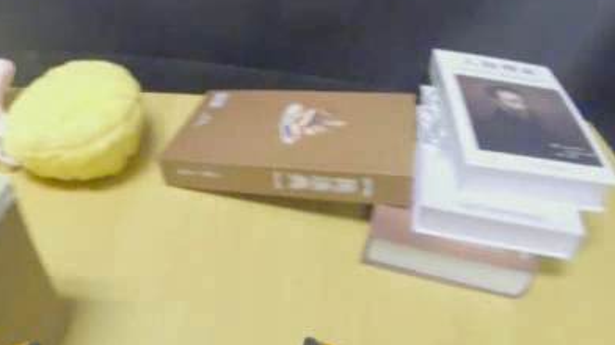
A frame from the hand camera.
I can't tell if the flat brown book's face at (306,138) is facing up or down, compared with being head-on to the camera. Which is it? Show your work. Normal (right, down, forward): x=-0.07, y=-0.79, z=-0.61
Result: up
